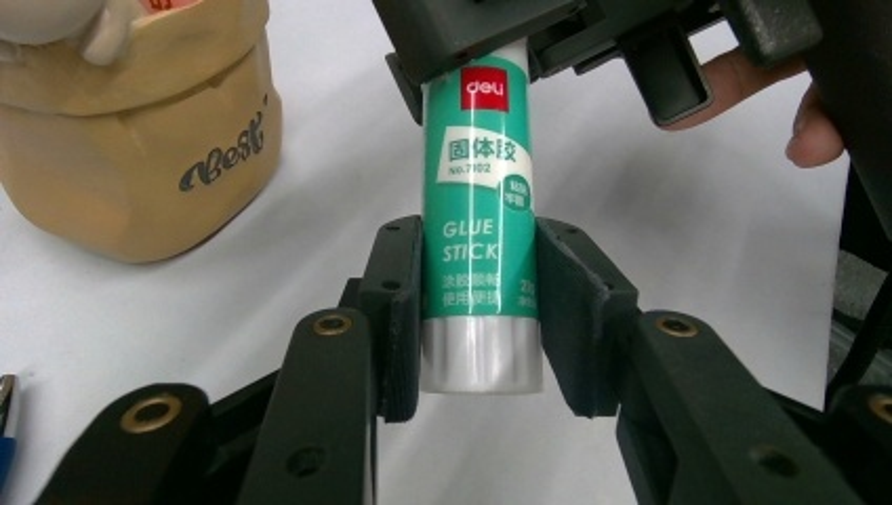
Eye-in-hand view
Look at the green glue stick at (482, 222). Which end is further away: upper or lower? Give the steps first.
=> Ends: upper (477, 42); lower (487, 393)
Axis, lower to upper (right, down, forward): [-0.01, -0.99, 0.16]
Result: upper
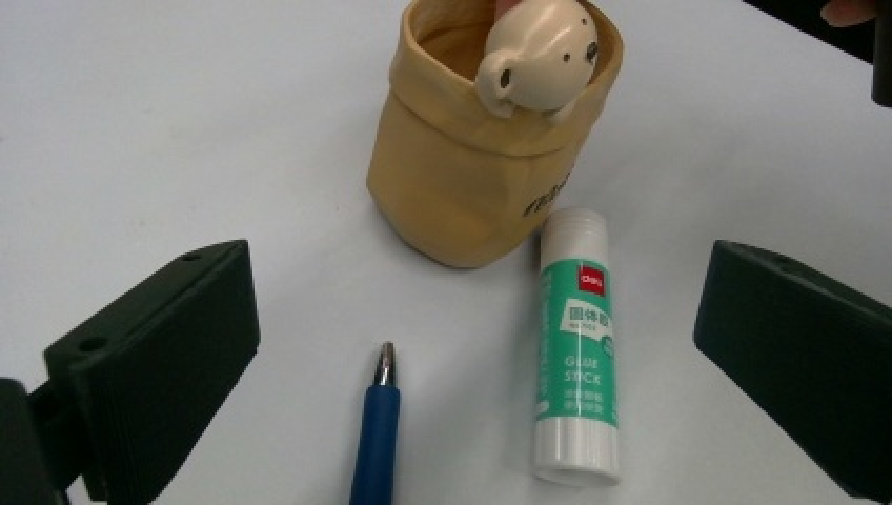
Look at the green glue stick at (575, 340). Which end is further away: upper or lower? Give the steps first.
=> Ends: upper (571, 209); lower (579, 485)
Axis, lower to upper (right, down, forward): [0.14, -0.81, 0.57]
Result: upper
